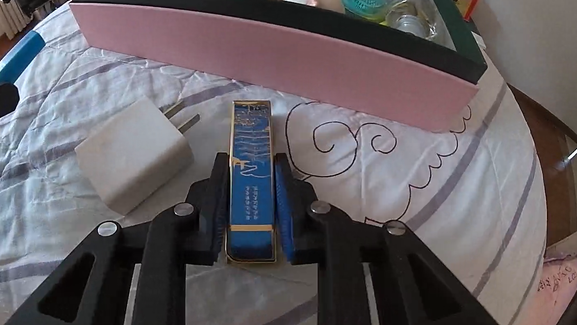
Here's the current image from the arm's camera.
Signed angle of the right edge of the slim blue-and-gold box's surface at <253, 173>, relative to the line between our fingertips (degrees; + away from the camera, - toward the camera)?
-1
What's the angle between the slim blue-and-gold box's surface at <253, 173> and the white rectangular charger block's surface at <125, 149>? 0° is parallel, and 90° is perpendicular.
8°
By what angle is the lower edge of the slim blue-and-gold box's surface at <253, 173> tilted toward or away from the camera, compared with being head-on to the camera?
toward by 24°
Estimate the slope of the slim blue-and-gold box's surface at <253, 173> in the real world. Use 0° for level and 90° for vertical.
4°
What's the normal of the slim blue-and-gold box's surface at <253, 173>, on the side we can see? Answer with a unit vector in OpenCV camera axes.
x=0.12, y=-0.45, z=-0.88
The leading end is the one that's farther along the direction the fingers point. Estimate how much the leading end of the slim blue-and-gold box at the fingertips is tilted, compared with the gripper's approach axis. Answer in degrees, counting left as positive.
0
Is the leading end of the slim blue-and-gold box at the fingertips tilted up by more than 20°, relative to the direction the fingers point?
yes
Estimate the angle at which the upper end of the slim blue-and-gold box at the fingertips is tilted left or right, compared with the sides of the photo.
left by 1°
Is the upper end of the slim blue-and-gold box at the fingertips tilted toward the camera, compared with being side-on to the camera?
no
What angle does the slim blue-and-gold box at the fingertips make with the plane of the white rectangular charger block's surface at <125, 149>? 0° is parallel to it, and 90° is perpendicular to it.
6°
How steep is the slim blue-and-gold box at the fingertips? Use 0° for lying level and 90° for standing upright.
3°
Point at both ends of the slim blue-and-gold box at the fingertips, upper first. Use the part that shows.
<252, 100> and <254, 262>
